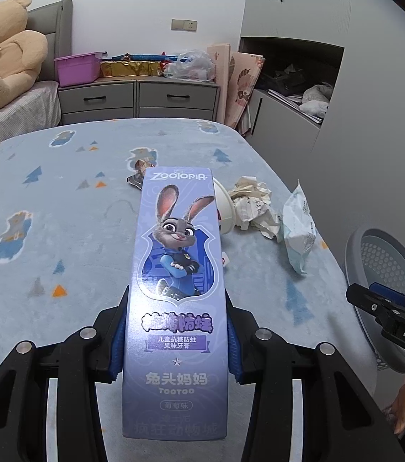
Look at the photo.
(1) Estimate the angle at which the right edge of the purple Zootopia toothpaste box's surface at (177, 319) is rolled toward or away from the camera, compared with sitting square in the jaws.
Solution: Away by 1°.
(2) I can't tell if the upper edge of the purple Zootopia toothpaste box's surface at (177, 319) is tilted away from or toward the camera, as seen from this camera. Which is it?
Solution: Away.
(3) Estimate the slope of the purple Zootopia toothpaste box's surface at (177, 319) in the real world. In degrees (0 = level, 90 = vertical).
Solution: 10°.
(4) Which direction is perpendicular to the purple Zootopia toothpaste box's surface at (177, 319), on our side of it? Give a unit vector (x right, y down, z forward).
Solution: [0.13, -0.55, -0.83]
